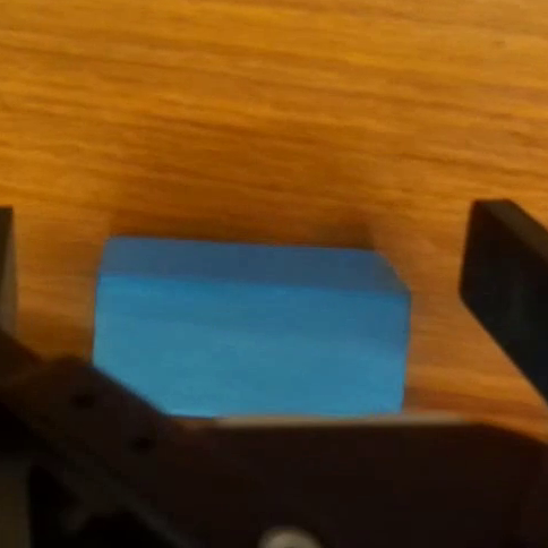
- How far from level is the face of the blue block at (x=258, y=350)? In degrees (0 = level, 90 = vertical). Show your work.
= Normal (right, down, forward): x=0.07, y=0.23, z=-0.97
Up: x=0.10, y=0.35, z=-0.93
Result: 7°.
